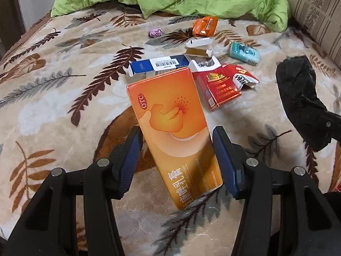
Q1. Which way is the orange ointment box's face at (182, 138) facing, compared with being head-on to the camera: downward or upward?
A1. down

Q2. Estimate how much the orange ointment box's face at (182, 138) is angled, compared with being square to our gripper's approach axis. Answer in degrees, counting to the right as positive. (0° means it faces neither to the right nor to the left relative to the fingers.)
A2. 22

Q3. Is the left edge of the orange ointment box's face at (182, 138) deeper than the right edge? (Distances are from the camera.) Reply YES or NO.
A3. NO

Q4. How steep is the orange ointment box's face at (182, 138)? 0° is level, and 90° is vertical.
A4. 43°

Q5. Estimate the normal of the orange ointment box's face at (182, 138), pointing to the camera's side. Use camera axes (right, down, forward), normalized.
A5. [0.32, 0.11, -0.94]

